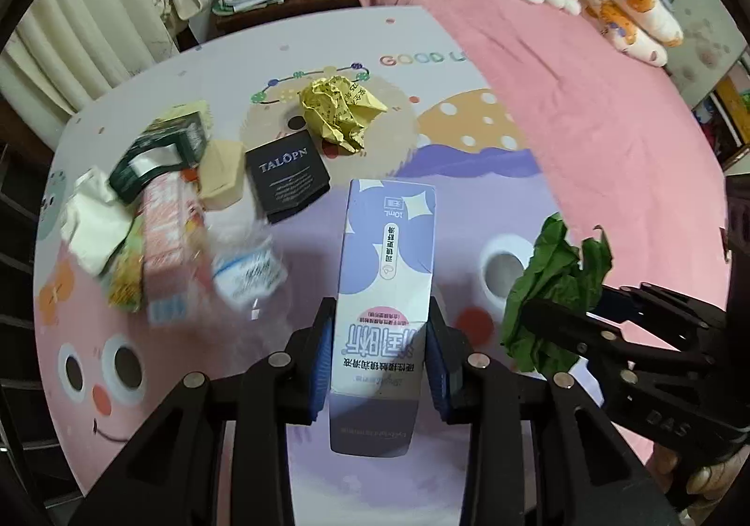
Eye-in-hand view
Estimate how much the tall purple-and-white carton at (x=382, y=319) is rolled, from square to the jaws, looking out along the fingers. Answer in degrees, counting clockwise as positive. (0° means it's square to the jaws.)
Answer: 5
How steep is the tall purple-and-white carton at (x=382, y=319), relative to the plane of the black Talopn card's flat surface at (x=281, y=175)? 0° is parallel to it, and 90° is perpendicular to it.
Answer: 8 deg
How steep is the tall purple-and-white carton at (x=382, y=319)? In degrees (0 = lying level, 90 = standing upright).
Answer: 6 deg
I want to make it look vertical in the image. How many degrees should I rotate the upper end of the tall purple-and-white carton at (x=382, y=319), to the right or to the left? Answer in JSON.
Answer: {"turn": "left", "degrees": 4}
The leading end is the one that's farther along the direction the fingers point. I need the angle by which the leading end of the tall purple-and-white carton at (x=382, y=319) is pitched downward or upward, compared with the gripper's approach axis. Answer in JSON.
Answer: {"direction": "up", "degrees": 61}
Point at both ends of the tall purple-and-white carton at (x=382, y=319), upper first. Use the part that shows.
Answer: (x=391, y=180) and (x=370, y=456)
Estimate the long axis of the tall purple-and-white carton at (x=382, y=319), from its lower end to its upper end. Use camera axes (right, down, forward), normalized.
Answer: x=0.07, y=-0.99, z=0.13
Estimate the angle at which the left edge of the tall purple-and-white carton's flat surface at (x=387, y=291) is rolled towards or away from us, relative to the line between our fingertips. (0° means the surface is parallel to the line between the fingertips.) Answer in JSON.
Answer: {"direction": "towards", "degrees": 1}
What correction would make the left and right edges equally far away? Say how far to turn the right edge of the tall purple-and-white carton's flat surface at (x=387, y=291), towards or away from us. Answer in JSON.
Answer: {"turn": "towards", "degrees": 5}
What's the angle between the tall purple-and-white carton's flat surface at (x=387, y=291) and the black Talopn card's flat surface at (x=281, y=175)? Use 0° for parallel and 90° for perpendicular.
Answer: 8 deg
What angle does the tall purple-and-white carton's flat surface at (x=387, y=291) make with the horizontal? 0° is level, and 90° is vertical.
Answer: 5 deg
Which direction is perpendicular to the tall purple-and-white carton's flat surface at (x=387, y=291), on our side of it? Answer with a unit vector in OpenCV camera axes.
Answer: x=0.04, y=-0.14, z=-0.99
